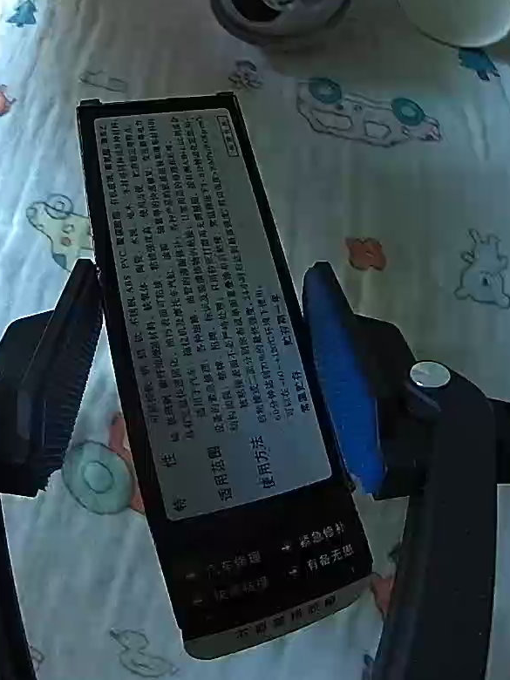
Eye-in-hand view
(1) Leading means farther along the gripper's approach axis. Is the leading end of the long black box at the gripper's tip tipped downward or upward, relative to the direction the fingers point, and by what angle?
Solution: Up by 36°.
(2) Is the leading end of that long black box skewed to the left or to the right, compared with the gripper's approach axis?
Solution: Left.
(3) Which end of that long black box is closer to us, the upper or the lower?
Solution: Lower.
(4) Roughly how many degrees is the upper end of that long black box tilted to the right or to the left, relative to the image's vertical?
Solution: Left by 13°.
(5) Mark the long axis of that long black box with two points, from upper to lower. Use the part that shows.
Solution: [156, 83] and [284, 644]
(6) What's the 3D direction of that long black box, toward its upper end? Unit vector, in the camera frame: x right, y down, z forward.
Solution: (-0.24, -0.93, 0.28)
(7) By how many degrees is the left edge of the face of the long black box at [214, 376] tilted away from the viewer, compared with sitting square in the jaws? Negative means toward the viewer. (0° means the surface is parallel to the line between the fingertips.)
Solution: -6
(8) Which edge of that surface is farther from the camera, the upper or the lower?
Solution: Upper.
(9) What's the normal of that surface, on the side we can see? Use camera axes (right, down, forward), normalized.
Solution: (0.20, -0.33, -0.92)
